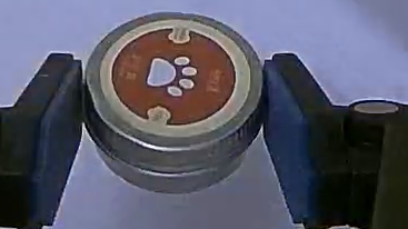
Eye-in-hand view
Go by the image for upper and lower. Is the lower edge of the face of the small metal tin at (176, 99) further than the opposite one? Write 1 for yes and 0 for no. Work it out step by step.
Normal (right, down, forward): [0.04, -0.46, -0.89]
Result: 0

